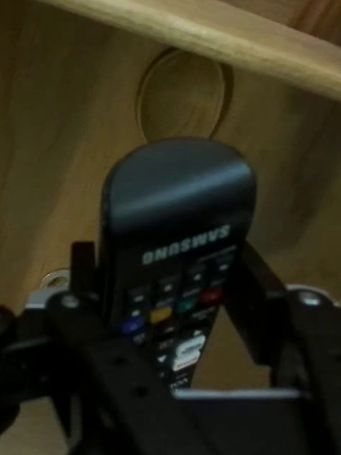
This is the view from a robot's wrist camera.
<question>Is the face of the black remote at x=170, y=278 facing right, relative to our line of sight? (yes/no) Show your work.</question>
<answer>Normal (right, down, forward): [0.43, 0.67, -0.61]
Result: yes</answer>
